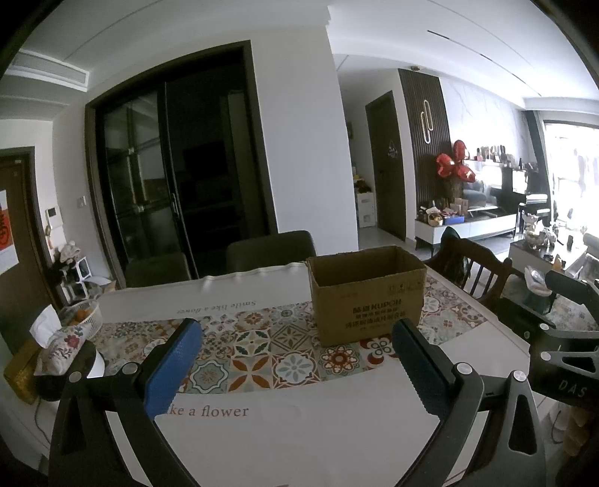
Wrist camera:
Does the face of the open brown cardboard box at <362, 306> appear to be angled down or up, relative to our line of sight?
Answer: Down.
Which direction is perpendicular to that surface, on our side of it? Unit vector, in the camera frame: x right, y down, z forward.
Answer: (0.06, 0.32, -0.95)
